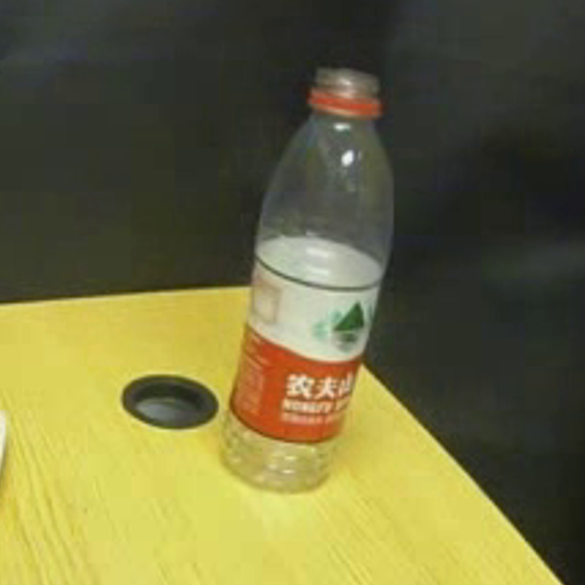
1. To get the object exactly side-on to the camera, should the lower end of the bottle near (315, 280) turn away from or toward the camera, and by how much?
turn it 13 degrees toward the camera
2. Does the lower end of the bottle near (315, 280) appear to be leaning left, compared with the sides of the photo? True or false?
true
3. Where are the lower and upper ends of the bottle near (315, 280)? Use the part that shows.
(264, 488) and (345, 69)
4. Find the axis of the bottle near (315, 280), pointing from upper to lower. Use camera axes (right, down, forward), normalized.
(-0.19, 0.95, 0.23)
